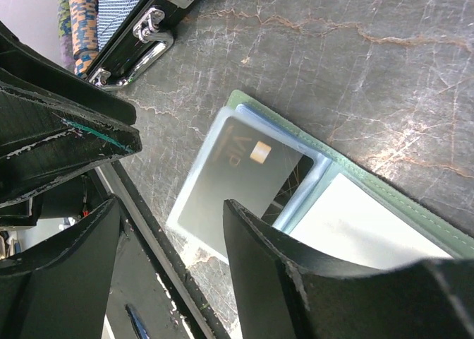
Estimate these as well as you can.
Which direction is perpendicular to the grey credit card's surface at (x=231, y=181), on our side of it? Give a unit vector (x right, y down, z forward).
x=-0.28, y=0.18, z=-0.94
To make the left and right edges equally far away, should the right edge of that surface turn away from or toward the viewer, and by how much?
Turn it away from the viewer by 18°
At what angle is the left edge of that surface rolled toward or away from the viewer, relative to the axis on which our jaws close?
Away by 27°
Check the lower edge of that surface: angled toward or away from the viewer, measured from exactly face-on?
Away
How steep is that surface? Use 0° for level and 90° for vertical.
26°
